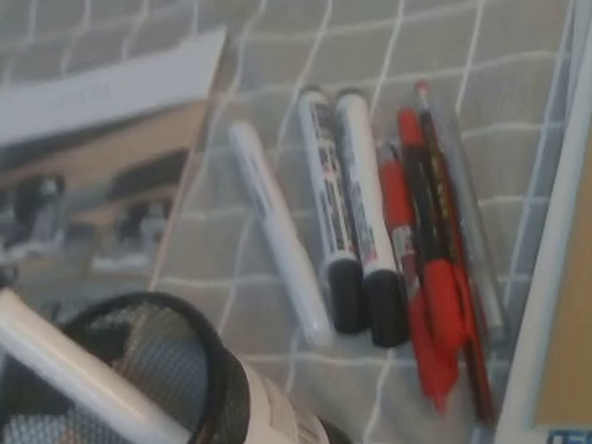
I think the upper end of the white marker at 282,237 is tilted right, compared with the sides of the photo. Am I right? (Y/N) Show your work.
Ends: upper 236,122; lower 325,345
Result: N
